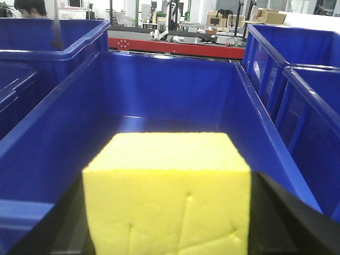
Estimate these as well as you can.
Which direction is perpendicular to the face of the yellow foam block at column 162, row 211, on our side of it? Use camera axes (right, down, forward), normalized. x=0.02, y=0.39, z=-0.92
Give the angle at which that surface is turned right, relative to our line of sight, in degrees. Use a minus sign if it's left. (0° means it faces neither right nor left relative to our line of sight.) 0
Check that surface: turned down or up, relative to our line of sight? down
